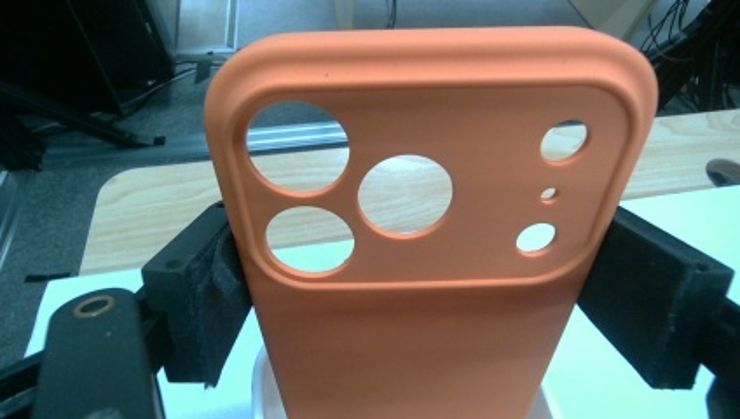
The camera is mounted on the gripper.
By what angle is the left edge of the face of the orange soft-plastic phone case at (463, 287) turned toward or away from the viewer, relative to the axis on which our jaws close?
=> 0 degrees
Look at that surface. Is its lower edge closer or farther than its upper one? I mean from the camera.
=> farther
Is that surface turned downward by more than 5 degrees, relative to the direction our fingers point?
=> yes
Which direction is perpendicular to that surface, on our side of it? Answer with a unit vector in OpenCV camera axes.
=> x=0.01, y=0.51, z=-0.86
